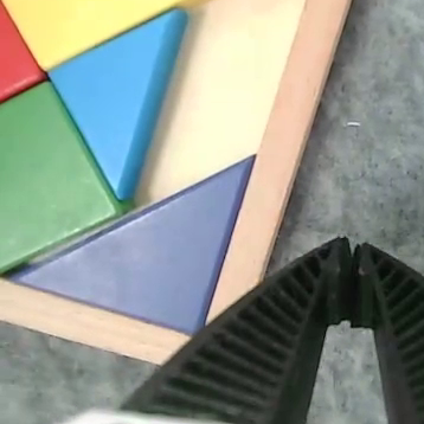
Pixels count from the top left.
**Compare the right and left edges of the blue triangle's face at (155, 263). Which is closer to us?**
The right edge

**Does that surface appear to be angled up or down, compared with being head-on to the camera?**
Down

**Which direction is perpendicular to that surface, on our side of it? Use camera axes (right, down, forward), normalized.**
(-0.27, 0.19, -0.94)

